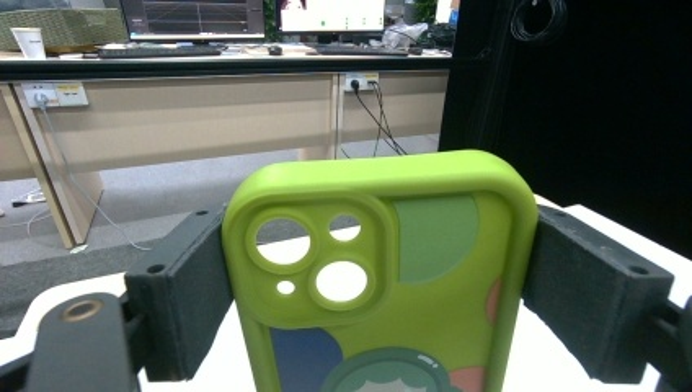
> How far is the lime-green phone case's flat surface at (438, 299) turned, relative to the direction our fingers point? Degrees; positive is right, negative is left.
3
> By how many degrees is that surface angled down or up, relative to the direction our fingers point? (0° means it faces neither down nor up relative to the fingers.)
Down by 1 degree.
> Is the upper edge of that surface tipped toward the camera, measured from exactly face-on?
Yes.
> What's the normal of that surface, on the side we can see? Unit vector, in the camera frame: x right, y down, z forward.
(0.05, 0.32, -0.95)
